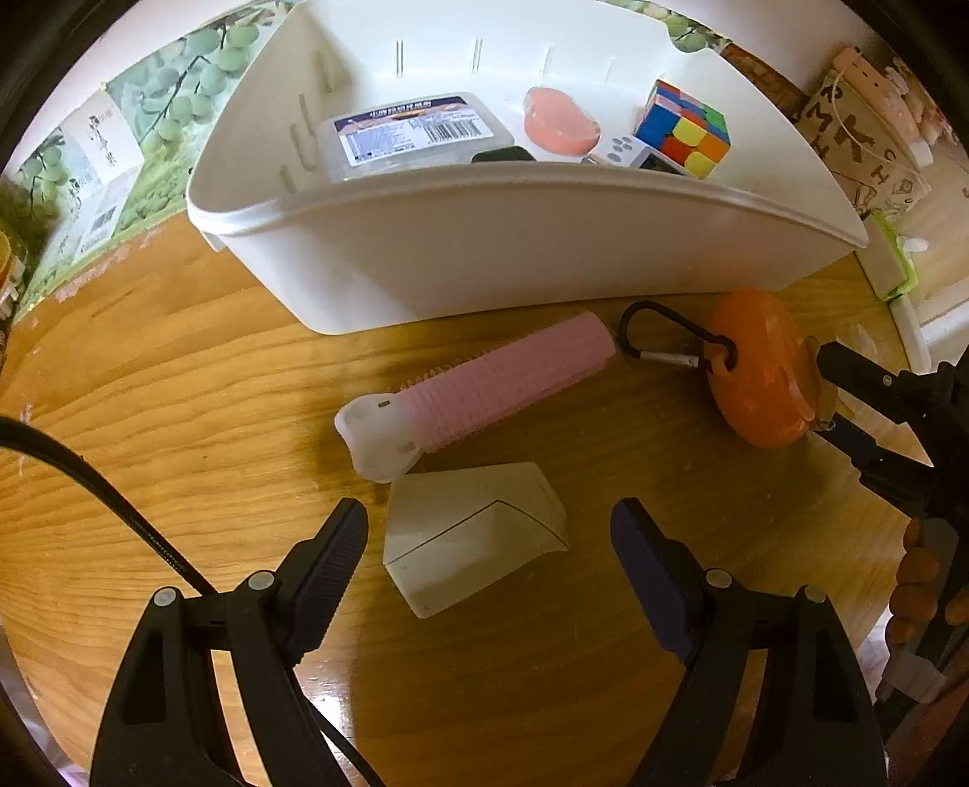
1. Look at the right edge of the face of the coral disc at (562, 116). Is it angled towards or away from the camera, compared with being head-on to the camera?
away
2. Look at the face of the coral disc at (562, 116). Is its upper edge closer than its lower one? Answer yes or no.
no
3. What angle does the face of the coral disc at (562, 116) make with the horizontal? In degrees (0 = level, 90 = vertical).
2 deg
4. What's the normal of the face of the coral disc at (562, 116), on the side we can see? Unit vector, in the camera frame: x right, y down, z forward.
(0.11, -0.23, -0.97)
